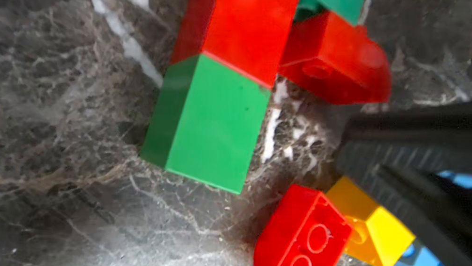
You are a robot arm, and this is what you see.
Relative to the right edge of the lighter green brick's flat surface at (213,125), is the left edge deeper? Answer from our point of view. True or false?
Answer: False
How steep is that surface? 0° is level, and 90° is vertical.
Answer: 2°
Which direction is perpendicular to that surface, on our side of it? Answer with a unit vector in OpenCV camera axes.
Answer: (0.50, 0.04, -0.87)
